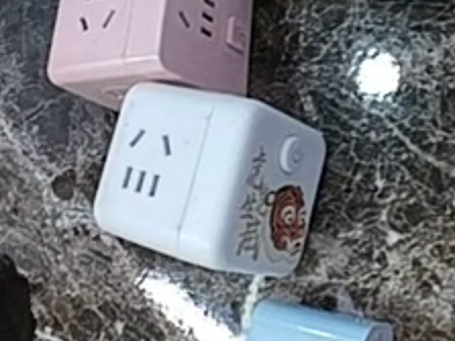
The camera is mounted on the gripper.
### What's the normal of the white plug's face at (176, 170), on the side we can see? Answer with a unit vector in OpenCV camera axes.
x=-0.54, y=-0.21, z=-0.81

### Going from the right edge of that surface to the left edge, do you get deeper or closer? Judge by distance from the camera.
Deeper.

